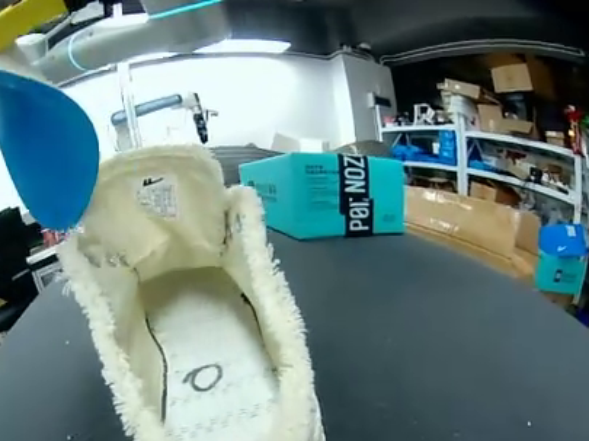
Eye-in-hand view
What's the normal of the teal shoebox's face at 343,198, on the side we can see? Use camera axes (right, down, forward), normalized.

x=0.39, y=0.13, z=-0.91

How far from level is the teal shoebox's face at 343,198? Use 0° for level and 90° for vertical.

89 deg

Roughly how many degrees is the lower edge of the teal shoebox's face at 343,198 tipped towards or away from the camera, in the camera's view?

5 deg away from the camera

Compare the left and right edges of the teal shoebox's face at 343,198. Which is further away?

The right edge

